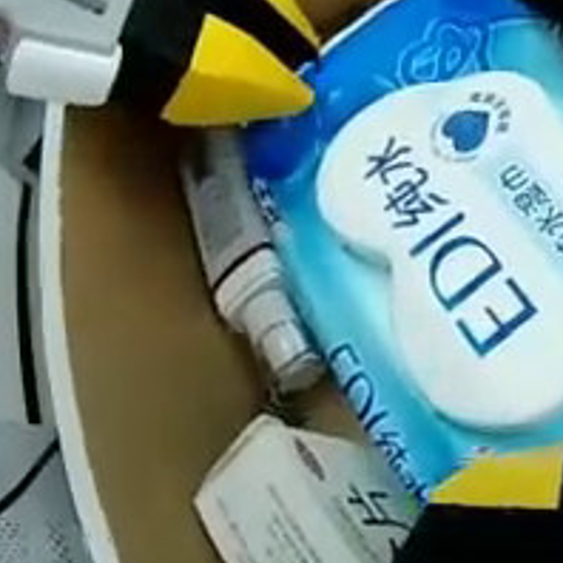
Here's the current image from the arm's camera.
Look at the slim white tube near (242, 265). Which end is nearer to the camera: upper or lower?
Lower.
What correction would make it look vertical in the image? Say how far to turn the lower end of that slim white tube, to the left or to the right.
Turn it left by 21 degrees.
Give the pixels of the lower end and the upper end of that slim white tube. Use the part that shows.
(298, 391) and (198, 133)
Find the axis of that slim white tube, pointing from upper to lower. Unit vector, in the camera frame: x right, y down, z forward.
x=0.35, y=0.74, z=-0.57
